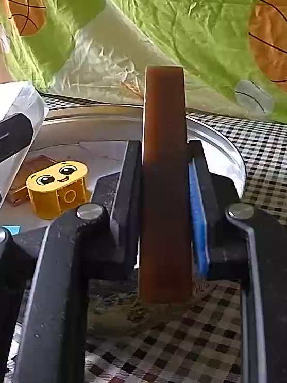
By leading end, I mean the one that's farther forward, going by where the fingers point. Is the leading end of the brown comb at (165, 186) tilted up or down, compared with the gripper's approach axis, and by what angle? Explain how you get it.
Ends: upper (165, 67); lower (164, 303)
Axis, lower to upper (right, down, forward): (0.04, -0.94, 0.35)
Fingers: (0.05, -0.60, 0.80)
Result: up by 32°
